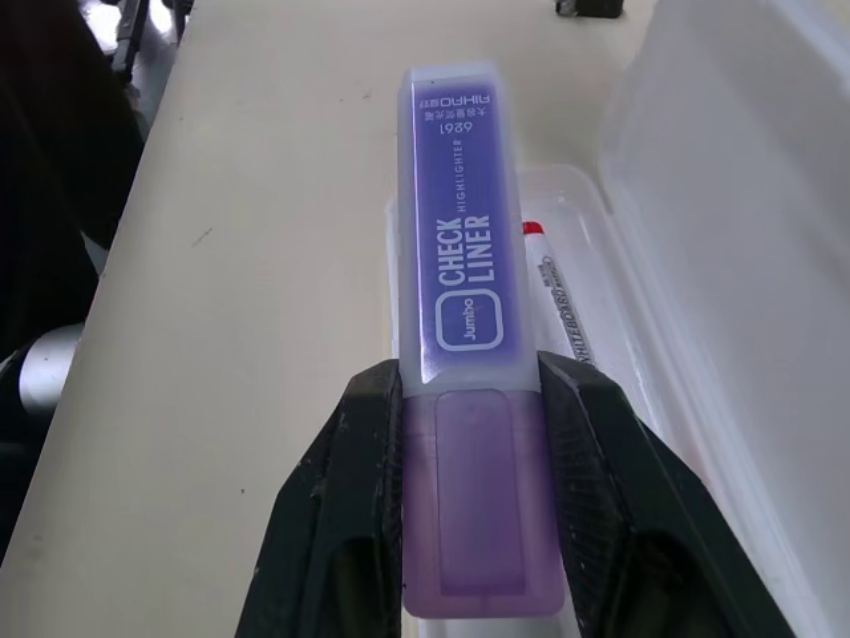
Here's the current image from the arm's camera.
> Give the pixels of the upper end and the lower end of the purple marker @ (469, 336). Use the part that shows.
(451, 65) and (485, 617)
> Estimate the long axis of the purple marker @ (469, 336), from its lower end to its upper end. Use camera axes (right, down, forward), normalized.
[-0.03, -0.93, 0.37]
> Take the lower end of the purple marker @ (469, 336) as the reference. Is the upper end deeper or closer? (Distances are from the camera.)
deeper
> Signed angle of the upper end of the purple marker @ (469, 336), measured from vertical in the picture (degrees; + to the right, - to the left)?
-4
